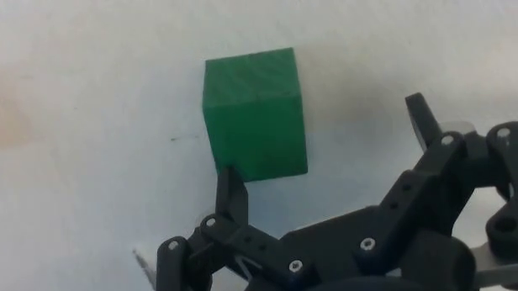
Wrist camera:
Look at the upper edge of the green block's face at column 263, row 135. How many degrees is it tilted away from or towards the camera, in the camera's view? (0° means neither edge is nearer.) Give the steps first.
Normal (right, down, forward): [0.06, 0.52, -0.85]
Result: 31 degrees towards the camera.
